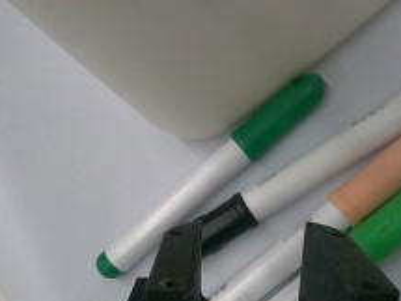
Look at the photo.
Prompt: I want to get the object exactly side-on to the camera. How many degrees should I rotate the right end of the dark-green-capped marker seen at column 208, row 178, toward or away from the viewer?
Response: Turn it 5° away from the viewer.

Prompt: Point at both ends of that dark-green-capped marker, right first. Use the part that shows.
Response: column 321, row 79 and column 101, row 273

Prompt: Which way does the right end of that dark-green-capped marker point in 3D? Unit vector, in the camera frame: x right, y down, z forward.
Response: [0.75, -0.66, -0.04]

